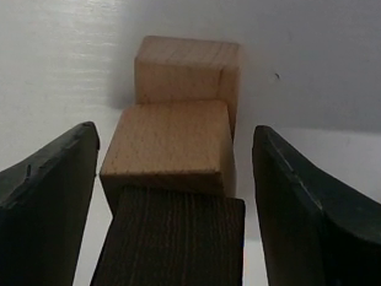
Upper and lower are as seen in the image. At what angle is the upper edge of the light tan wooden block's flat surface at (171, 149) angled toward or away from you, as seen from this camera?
Away by 50°
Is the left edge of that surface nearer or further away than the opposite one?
Further away
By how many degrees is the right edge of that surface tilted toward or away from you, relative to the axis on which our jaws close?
Toward by 7°
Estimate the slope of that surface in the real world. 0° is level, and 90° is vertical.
89°
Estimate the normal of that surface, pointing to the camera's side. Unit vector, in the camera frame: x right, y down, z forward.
[-0.12, -0.76, -0.64]
